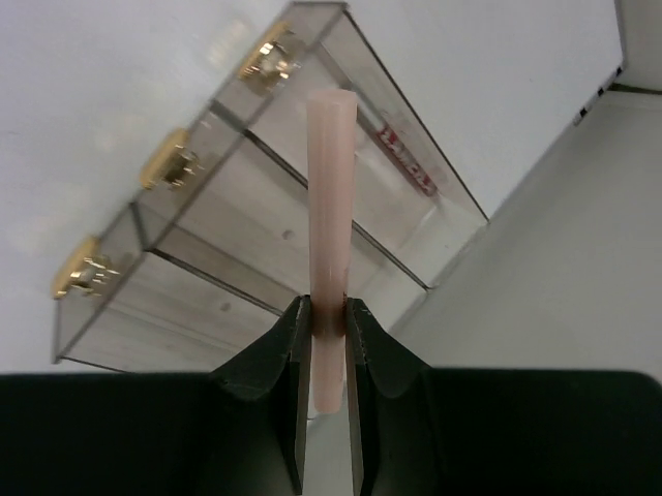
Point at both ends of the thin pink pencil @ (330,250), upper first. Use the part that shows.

(334,89) and (326,412)

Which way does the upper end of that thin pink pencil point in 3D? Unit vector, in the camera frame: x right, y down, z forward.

x=0.02, y=-0.86, z=-0.51

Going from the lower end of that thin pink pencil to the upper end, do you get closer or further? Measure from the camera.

closer

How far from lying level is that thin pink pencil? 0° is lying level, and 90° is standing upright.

2 degrees

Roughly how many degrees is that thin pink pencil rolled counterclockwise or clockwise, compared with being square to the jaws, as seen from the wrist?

2 degrees clockwise

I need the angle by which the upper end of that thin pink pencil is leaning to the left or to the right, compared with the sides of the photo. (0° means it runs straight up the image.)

1 degree to the right

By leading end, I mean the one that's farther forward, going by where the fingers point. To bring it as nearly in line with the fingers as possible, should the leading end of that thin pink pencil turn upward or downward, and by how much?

turn it 71 degrees downward

